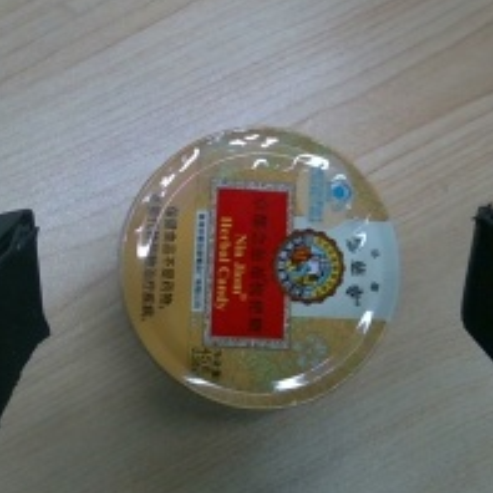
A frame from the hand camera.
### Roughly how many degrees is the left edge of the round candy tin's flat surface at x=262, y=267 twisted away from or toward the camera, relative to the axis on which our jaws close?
5° toward

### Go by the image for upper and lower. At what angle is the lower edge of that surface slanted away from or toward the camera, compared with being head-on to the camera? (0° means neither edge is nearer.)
1° toward

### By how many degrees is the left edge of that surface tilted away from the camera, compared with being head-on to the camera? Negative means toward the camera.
-12

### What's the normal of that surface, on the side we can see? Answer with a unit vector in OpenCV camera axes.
(0.18, -0.05, -0.98)

